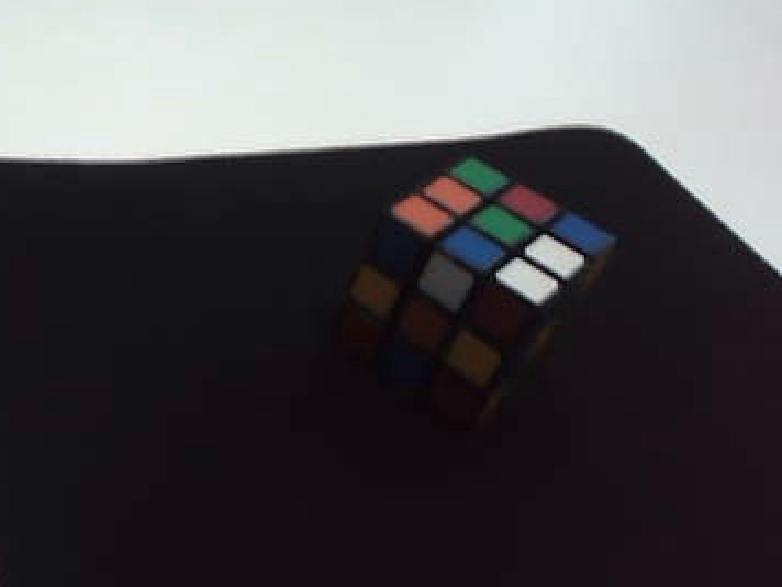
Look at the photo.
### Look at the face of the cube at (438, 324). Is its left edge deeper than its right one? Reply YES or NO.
YES

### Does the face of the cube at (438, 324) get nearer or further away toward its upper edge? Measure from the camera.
nearer

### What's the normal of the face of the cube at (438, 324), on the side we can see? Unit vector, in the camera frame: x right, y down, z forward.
[-0.51, 0.40, -0.76]

